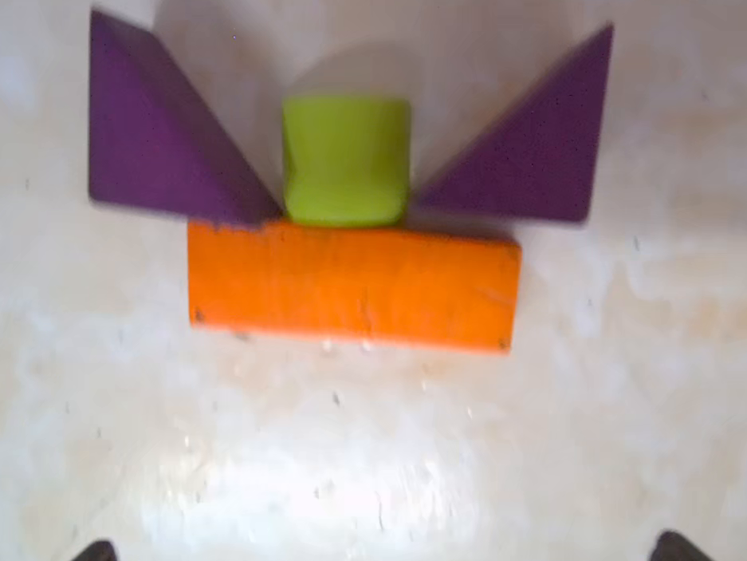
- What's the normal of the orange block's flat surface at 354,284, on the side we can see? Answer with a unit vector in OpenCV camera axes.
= x=-0.06, y=0.21, z=-0.98
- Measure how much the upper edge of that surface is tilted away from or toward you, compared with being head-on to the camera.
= Toward by 13 degrees
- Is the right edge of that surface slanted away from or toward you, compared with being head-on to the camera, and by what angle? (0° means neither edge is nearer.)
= Toward by 6 degrees
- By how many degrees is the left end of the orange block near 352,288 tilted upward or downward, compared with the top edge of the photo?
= Up by 5 degrees
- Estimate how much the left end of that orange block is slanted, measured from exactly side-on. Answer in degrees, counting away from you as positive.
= 5
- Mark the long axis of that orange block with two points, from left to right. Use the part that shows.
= 185,273 and 517,302
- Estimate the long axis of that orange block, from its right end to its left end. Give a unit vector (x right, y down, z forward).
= x=-1.00, y=-0.08, z=0.04
